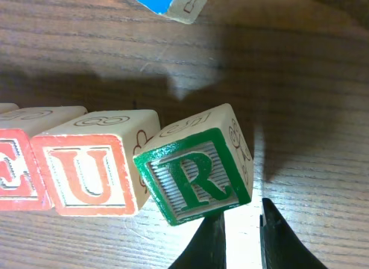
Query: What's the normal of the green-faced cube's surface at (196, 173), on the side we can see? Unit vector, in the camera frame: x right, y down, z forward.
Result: x=-0.17, y=0.27, z=-0.95
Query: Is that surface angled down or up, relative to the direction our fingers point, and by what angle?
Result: Up by 9°.
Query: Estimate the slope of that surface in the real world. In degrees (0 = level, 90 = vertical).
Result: 7°.
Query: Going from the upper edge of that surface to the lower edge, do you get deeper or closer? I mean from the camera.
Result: Deeper.
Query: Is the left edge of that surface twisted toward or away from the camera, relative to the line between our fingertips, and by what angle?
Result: Toward by 2°.
